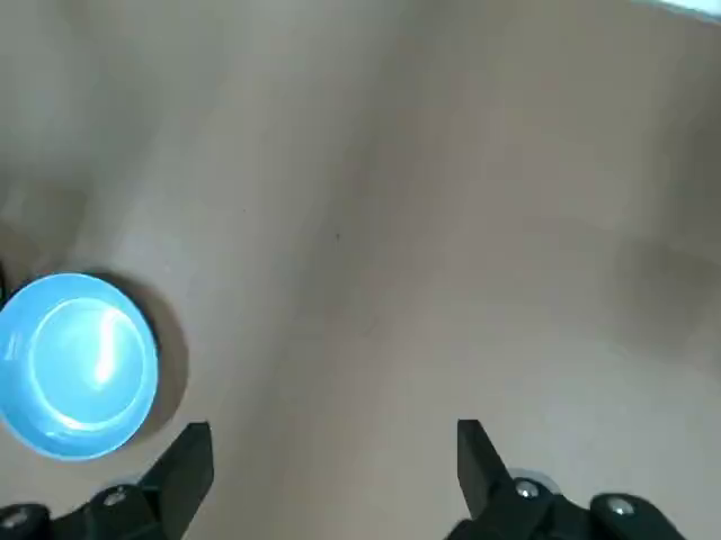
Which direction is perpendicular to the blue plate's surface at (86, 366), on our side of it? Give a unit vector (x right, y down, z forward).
(-0.14, 0.02, -0.99)
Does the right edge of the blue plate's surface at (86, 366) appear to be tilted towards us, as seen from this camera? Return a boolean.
True
